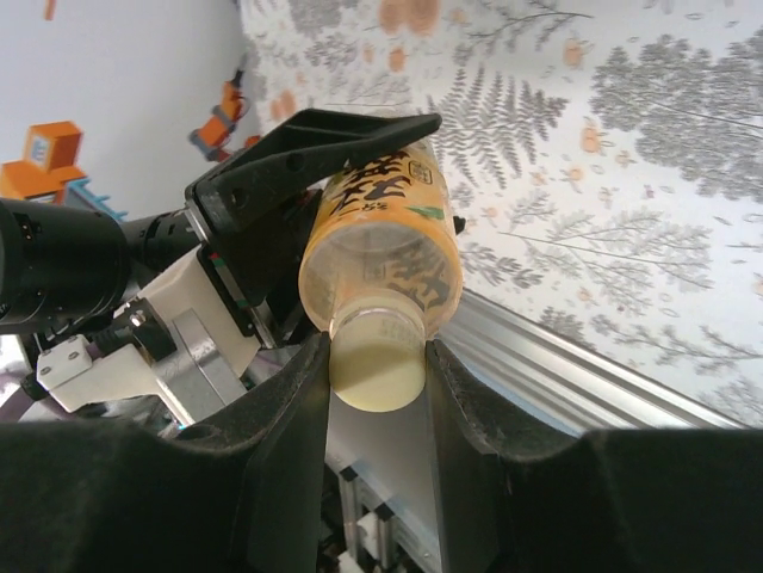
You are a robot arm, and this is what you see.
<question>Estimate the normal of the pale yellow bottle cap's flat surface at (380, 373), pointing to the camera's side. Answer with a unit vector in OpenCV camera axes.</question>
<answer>(0.02, 0.44, -0.90)</answer>
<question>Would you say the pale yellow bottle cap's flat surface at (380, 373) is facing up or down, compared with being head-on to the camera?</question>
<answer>down</answer>
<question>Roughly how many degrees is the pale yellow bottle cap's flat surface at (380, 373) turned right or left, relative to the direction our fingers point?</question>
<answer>right by 2 degrees</answer>
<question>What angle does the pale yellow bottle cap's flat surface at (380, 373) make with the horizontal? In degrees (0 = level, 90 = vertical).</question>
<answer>52 degrees</answer>
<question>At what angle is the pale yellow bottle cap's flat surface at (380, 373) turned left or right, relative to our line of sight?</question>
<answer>right by 1 degree</answer>
